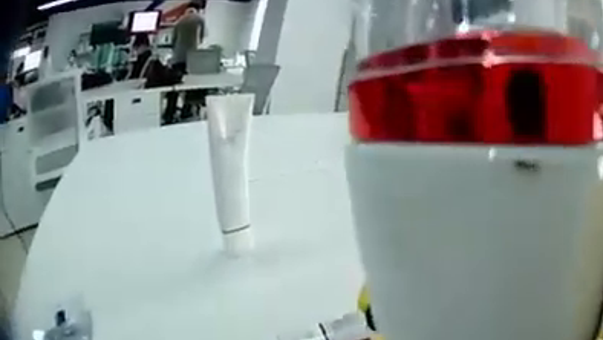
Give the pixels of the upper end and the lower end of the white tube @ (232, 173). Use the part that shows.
(237, 92) and (237, 254)

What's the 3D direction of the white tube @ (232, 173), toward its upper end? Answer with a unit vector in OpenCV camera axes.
[0.06, -0.96, -0.28]

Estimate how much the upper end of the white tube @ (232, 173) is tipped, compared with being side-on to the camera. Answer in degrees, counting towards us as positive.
18

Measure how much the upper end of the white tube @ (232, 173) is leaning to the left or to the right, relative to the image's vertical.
0 degrees

